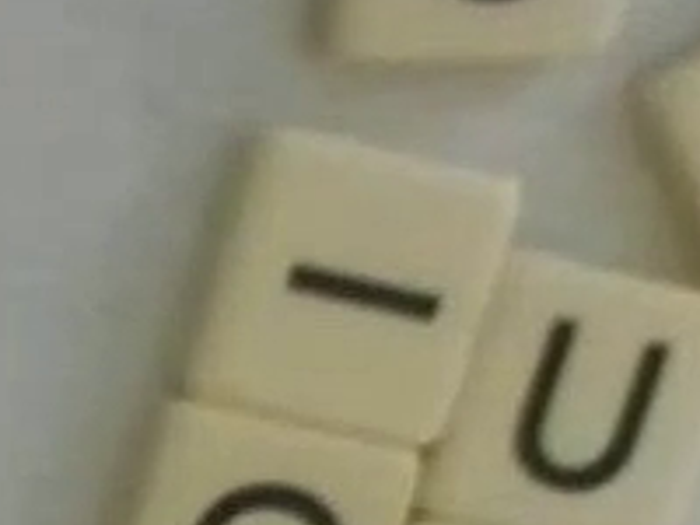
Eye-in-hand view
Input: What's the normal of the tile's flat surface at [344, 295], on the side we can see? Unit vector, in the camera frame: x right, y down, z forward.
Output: x=0.38, y=0.08, z=-0.92
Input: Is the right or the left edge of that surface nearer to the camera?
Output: The left edge
